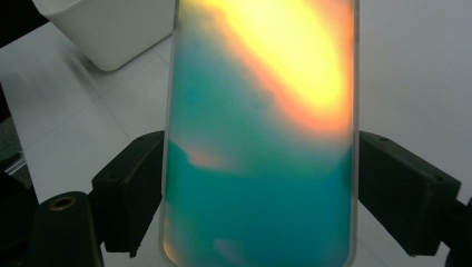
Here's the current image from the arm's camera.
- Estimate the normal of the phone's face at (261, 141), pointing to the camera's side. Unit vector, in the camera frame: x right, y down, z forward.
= [0.02, -0.04, -1.00]
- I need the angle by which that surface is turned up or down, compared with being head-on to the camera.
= 0 degrees.
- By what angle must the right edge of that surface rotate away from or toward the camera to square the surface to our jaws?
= Turn it 1 degree toward the camera.
